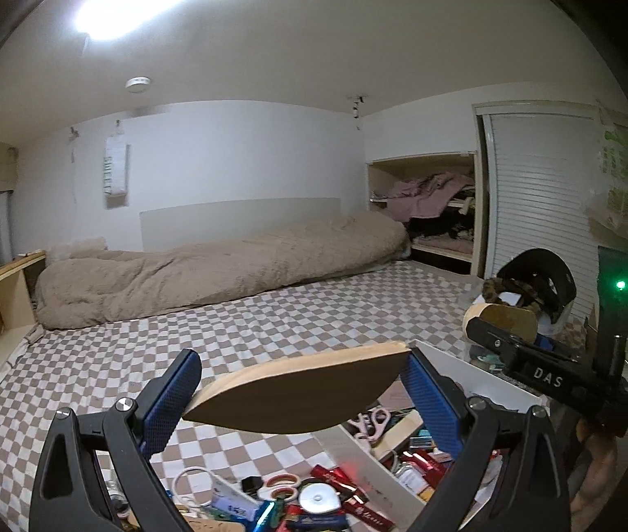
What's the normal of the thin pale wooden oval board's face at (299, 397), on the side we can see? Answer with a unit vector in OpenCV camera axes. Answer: x=0.23, y=0.32, z=-0.92
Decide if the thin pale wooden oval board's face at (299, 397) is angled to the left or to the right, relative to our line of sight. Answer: To the right.
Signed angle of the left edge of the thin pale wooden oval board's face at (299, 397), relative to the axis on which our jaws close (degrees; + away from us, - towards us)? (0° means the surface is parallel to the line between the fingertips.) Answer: -10
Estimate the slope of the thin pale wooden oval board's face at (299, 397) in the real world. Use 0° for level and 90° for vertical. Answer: 87°.
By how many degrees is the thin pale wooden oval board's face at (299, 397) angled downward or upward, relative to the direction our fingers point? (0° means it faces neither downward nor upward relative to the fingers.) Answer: 7° downward.
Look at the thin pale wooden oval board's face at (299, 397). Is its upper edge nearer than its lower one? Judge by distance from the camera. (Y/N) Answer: Y
